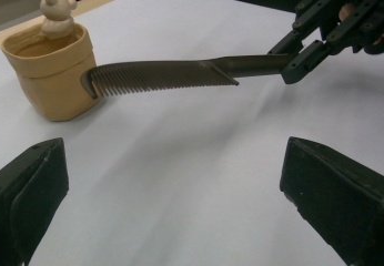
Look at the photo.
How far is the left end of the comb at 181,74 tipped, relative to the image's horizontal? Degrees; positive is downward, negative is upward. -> 5
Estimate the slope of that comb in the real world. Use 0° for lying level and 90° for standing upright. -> 7°
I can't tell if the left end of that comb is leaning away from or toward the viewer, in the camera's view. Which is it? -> toward the viewer
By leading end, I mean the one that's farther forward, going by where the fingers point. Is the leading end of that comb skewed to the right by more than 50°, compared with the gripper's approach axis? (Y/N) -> Y
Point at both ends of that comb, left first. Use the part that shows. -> 81,83 and 294,65
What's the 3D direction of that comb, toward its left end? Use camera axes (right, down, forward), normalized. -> x=-0.87, y=0.16, z=-0.47
